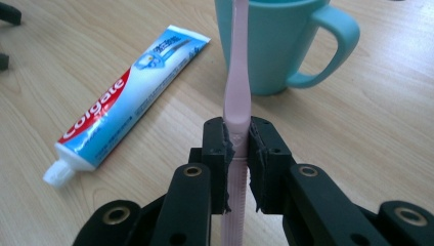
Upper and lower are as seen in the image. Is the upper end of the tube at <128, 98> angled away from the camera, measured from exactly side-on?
Yes
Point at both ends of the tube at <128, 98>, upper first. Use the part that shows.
<195, 23> and <51, 184>
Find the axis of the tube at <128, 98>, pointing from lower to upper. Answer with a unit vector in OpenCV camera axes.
(0.43, -0.75, 0.49)
